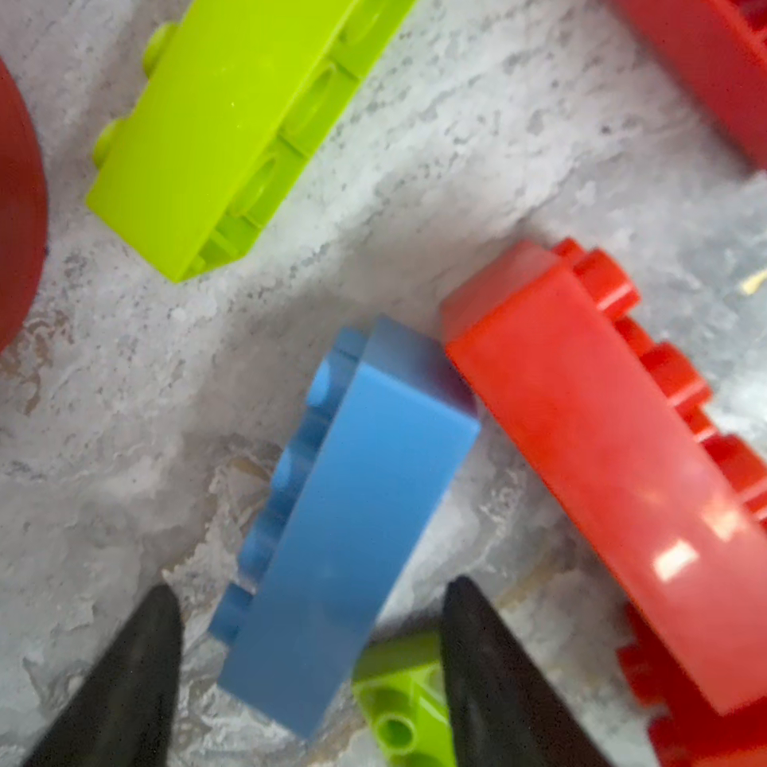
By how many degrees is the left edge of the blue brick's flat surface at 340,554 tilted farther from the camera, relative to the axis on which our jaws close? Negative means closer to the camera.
13
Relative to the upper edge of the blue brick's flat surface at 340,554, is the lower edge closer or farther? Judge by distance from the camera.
Farther
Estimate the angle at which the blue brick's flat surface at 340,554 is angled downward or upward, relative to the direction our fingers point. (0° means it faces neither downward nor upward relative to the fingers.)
14° up
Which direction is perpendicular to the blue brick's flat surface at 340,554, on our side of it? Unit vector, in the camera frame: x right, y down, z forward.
[-0.08, 0.34, -0.94]
